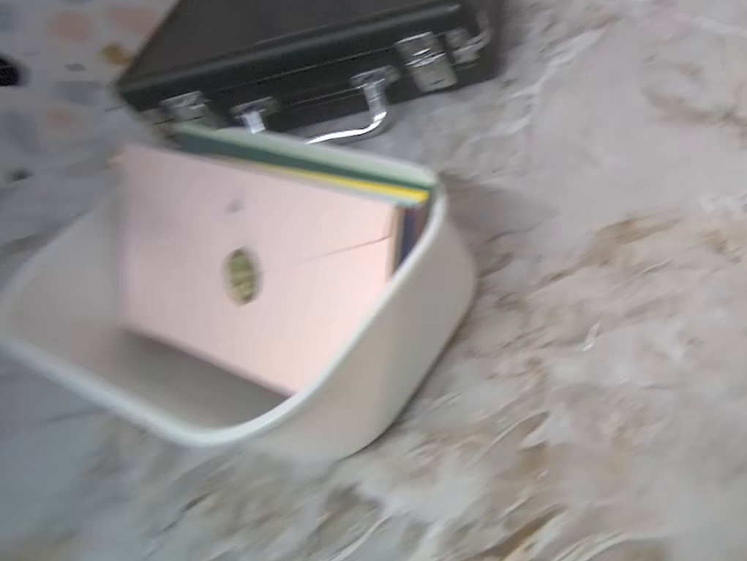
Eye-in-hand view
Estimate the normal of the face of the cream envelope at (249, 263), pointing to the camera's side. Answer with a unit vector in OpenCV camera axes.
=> [-0.71, 0.02, -0.71]
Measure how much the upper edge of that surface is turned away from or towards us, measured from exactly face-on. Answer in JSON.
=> {"direction": "none", "degrees": 0}
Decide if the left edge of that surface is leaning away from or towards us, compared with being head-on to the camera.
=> Away.
